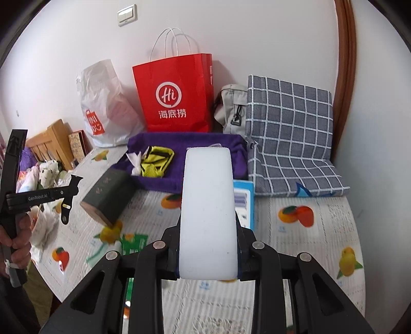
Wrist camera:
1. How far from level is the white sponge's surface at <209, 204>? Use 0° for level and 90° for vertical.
13 deg
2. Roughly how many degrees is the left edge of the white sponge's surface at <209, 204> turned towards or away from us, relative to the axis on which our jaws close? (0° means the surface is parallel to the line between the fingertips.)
3 deg away
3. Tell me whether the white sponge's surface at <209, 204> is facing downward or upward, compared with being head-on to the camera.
up
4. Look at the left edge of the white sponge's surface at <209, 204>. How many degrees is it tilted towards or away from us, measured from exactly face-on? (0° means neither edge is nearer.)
3 deg away
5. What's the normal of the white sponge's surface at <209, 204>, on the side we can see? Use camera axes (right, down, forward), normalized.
[-0.07, -0.59, -0.81]
